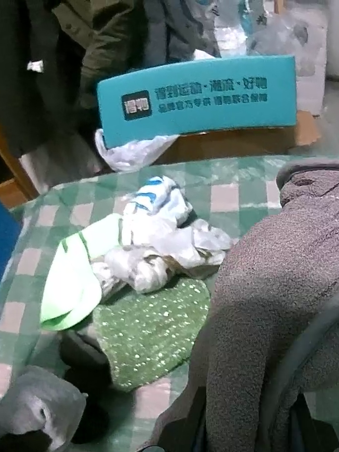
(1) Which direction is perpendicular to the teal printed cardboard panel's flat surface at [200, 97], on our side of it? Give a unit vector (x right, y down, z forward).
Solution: [-0.16, 0.48, -0.86]
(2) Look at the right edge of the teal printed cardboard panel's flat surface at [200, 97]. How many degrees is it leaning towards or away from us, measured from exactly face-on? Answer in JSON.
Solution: {"direction": "towards", "degrees": 5}
